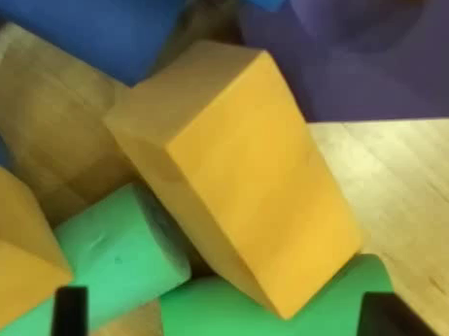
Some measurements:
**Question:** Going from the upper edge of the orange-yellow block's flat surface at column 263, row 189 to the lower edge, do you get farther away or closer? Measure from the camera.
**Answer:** Farther away.

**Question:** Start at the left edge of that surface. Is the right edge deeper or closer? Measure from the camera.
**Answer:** Deeper.

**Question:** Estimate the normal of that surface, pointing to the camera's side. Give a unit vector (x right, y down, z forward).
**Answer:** [0.60, 0.17, -0.78]

